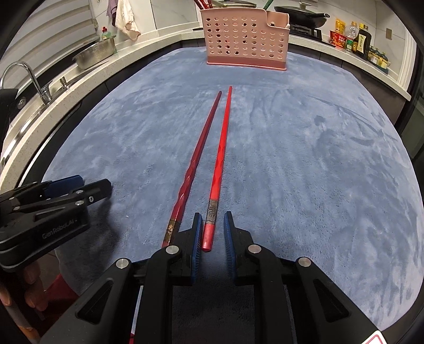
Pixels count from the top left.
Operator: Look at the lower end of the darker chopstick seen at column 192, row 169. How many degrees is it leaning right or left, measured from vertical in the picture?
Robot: Left by 19 degrees.
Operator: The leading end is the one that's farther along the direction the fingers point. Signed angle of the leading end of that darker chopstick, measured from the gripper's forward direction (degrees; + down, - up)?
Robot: -43
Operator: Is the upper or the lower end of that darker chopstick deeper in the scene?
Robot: Upper.
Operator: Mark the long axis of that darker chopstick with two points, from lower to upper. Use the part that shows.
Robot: column 167, row 249 and column 220, row 91
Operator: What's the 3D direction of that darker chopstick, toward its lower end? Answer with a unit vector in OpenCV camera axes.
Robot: x=-0.20, y=0.81, z=-0.55
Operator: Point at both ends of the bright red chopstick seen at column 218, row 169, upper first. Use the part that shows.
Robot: column 231, row 86 and column 205, row 252
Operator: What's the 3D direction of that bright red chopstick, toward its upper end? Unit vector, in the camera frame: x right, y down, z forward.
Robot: x=0.15, y=-0.81, z=0.57
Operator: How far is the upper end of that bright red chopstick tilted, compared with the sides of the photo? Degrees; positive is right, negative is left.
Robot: 9
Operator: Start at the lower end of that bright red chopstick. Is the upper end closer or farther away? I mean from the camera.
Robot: Farther away.
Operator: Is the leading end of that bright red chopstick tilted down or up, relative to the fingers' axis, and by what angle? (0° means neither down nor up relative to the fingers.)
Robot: Up by 42 degrees.
